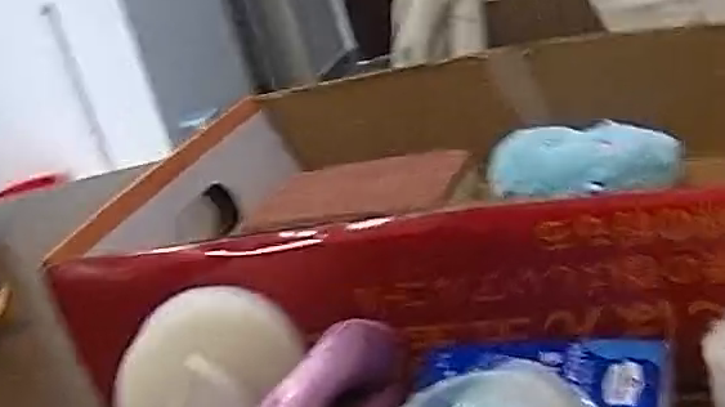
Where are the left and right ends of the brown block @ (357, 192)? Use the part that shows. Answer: (238, 215) and (477, 171)
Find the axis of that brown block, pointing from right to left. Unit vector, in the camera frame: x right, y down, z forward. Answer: (-0.96, 0.18, 0.21)
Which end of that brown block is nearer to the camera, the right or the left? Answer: The right end
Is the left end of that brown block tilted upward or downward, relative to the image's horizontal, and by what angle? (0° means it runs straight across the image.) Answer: Downward by 11°
